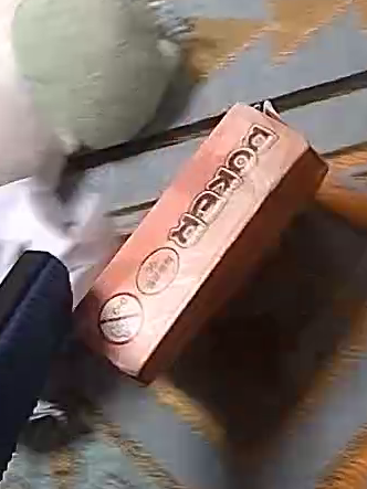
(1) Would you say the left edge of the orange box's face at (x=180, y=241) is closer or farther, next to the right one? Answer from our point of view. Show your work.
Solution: Normal (right, down, forward): [-0.30, -0.24, -0.92]
Result: Farther
